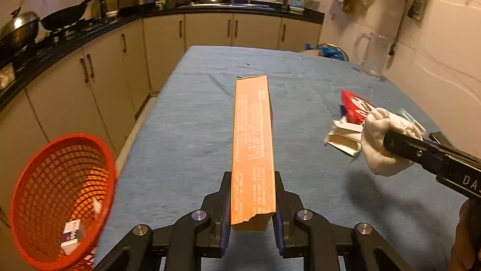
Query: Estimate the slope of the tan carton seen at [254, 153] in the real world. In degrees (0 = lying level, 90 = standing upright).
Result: 17 degrees
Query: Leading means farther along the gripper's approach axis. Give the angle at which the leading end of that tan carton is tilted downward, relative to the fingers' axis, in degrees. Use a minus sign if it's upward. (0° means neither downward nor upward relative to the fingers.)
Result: -40
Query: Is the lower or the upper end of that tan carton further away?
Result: The upper end
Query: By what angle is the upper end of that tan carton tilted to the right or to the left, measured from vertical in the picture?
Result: 0 degrees
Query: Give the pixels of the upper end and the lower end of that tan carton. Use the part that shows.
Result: [255, 75] and [254, 230]
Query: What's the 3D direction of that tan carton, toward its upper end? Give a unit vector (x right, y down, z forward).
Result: (0.05, -0.85, 0.53)
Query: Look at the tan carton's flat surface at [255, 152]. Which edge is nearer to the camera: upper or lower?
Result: The lower edge
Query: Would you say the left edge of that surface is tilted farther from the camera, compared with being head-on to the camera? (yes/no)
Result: Yes
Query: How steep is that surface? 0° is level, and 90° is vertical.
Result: 24 degrees
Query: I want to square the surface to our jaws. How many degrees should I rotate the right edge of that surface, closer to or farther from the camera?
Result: Turn it farther from the camera by 11 degrees
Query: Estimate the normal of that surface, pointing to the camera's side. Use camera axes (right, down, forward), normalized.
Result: (-0.22, -0.52, -0.82)
